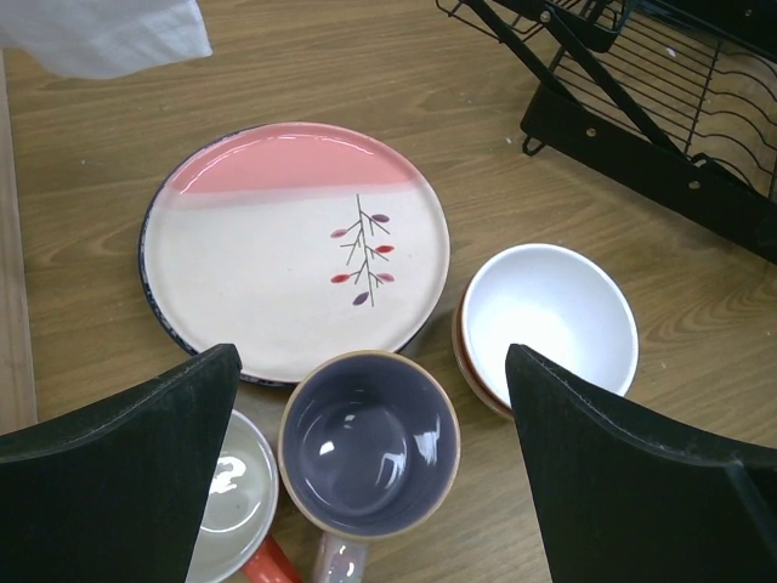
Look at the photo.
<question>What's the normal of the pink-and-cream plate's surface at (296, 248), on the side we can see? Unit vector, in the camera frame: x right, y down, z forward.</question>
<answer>[0.13, -0.44, -0.89]</answer>
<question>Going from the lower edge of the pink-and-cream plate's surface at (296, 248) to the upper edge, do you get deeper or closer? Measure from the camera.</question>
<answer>deeper</answer>
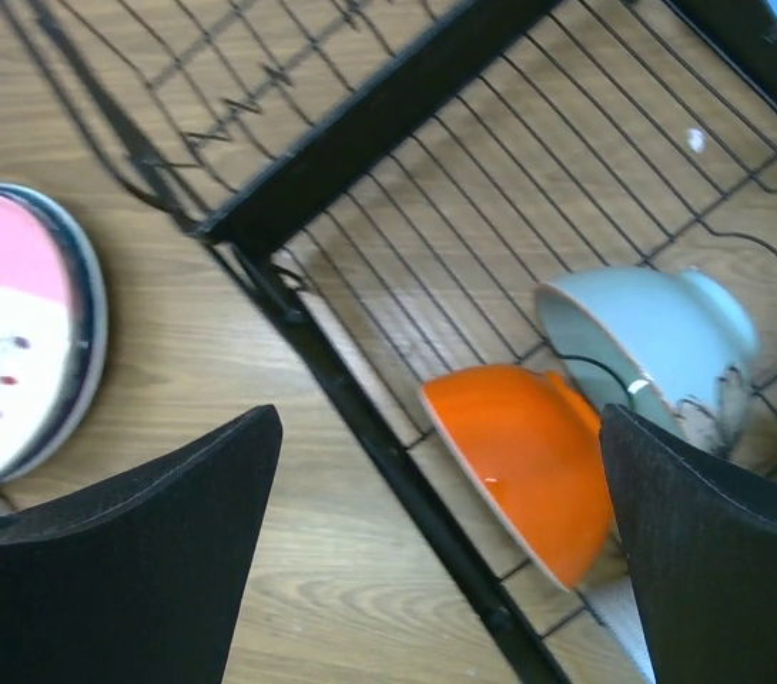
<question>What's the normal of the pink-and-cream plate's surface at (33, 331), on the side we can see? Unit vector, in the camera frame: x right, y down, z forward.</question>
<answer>[-0.37, -0.12, -0.92]</answer>
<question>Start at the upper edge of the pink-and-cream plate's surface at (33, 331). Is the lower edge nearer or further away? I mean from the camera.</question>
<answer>nearer</answer>
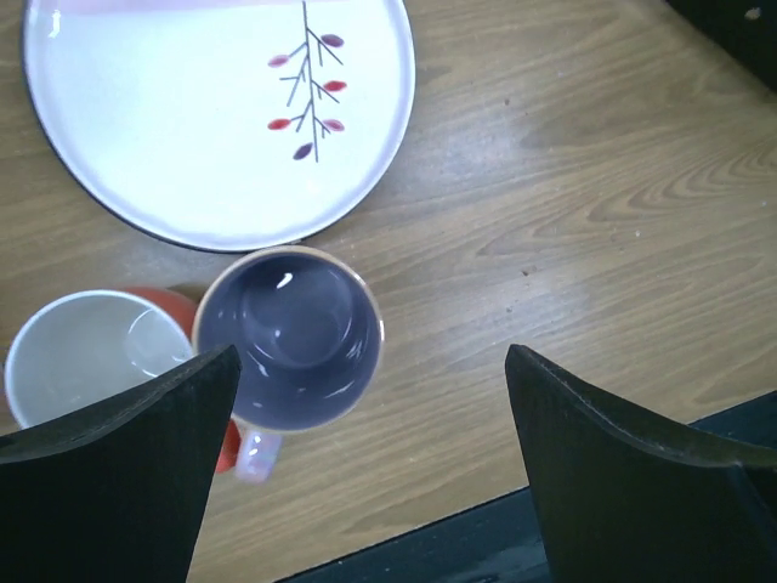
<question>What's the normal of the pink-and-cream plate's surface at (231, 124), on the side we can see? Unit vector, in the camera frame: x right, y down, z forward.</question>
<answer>[0.15, 0.02, -0.99]</answer>
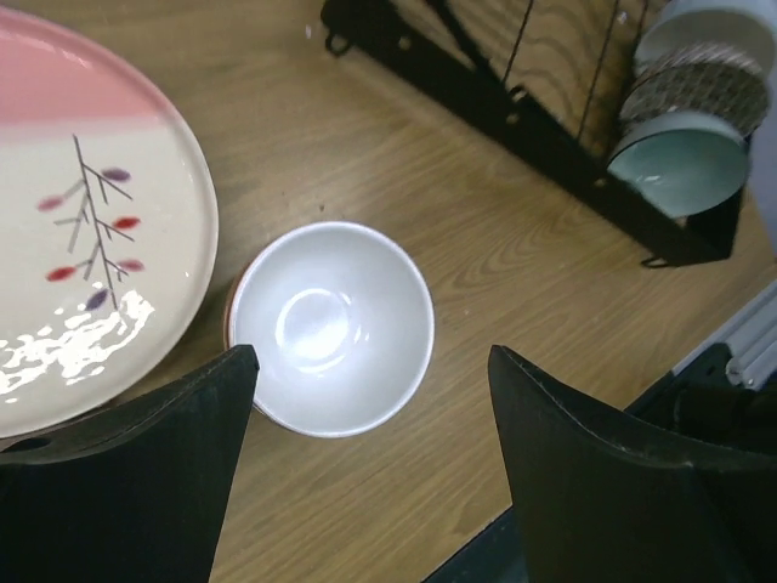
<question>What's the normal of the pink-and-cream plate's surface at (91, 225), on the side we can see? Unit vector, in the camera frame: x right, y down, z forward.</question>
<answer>[0.38, -0.13, -0.92]</answer>
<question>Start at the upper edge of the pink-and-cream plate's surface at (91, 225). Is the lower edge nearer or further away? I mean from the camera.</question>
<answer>nearer</answer>
